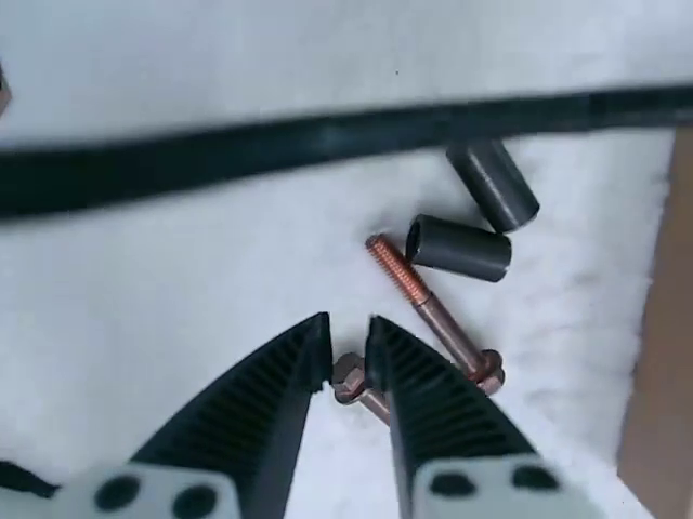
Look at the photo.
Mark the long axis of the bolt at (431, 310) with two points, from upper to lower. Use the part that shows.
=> (370, 236) and (497, 390)
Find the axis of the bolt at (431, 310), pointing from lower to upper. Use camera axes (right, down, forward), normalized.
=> (-0.63, -0.74, -0.22)
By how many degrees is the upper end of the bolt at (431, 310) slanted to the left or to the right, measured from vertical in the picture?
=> 39 degrees left.
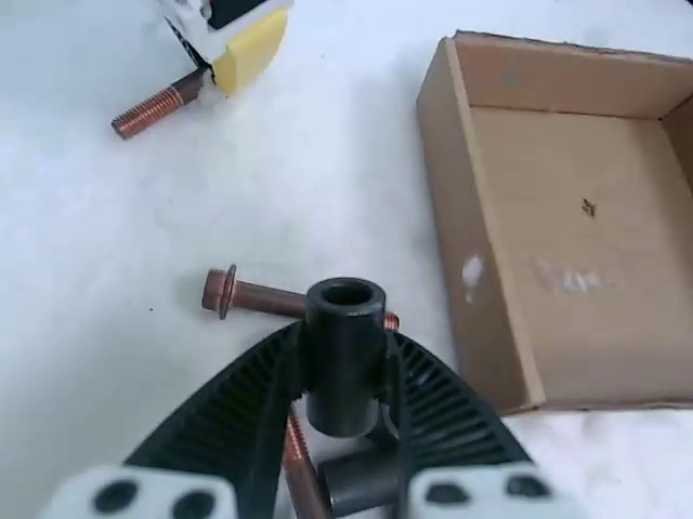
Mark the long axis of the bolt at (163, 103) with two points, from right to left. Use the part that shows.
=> (208, 75) and (116, 132)
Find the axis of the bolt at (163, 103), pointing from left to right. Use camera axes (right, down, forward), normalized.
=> (0.76, -0.61, 0.22)
